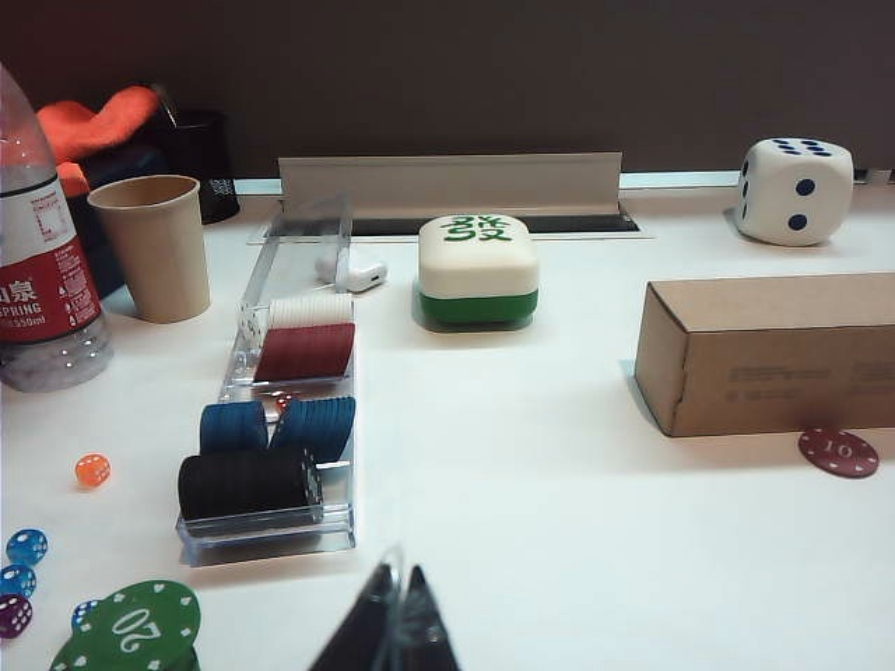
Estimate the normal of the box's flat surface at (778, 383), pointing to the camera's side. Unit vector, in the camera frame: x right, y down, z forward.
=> x=0.04, y=0.46, z=-0.89
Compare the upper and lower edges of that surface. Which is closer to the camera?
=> upper
